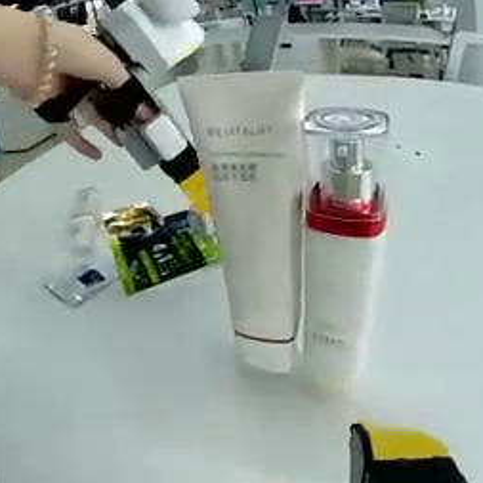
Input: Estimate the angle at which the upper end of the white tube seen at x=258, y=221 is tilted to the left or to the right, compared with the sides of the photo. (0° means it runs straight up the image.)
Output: To the left by 5°
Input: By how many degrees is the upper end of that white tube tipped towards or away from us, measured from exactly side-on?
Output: Towards us by 31°
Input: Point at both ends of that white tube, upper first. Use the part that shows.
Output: x=241, y=71 and x=266, y=373
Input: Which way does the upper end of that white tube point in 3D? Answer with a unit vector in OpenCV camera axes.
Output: (-0.09, -0.87, -0.49)
